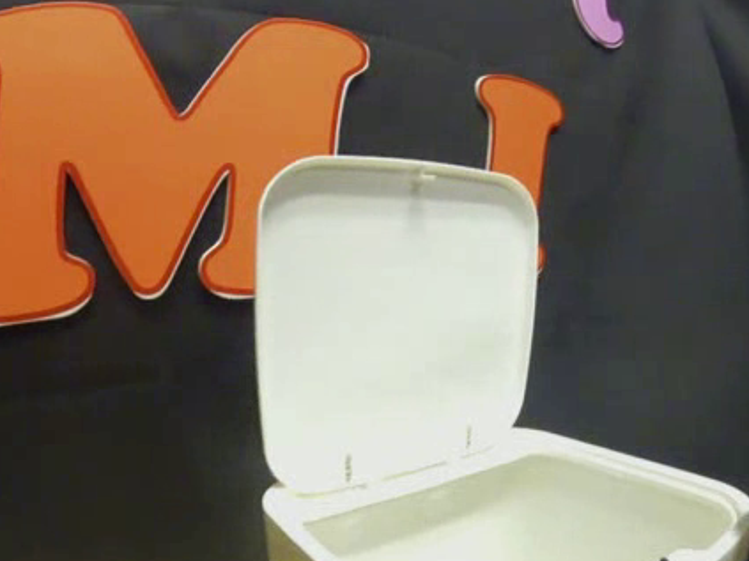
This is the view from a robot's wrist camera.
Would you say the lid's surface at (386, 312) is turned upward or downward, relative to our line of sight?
downward

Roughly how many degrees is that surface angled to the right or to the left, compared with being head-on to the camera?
33 degrees to the right

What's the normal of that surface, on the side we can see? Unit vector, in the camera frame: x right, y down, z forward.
x=0.52, y=0.07, z=-0.85

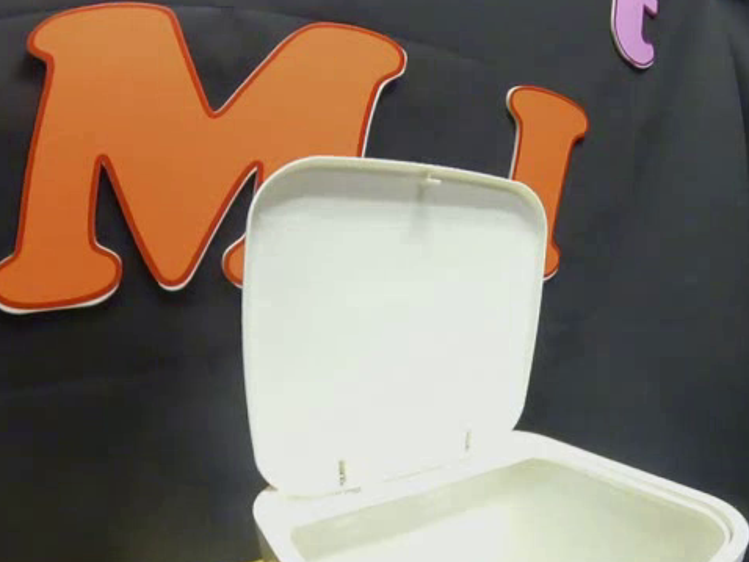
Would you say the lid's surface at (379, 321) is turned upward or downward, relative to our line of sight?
downward

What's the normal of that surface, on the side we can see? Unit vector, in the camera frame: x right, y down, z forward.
x=0.46, y=0.12, z=-0.88

